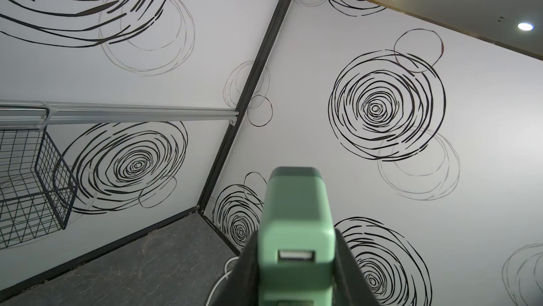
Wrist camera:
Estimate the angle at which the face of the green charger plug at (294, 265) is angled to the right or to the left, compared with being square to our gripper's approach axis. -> 2 degrees left
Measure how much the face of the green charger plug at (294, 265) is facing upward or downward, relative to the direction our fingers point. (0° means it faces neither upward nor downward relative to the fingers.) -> 18 degrees up
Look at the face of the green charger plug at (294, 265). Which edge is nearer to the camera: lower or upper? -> upper
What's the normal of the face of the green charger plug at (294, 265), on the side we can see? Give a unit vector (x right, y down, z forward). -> x=-0.13, y=0.31, z=-0.94
